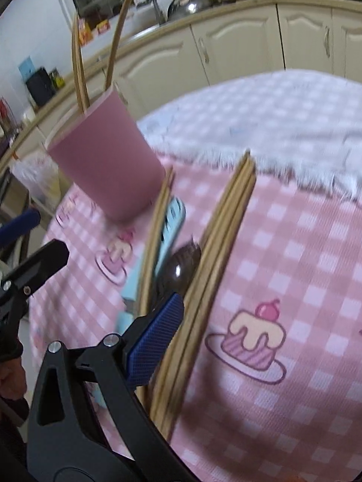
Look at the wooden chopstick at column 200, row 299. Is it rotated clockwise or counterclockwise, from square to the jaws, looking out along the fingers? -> Clockwise.
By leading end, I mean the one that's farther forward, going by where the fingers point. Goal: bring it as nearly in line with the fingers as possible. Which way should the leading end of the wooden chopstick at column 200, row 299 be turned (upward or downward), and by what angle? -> Turn it 48 degrees downward.
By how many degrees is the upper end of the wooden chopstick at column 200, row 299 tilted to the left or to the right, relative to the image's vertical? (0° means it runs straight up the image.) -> 19 degrees to the right.
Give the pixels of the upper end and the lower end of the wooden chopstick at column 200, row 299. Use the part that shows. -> column 254, row 161 and column 161, row 437
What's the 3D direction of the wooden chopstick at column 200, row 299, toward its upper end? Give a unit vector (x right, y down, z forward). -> [0.40, -0.88, 0.25]
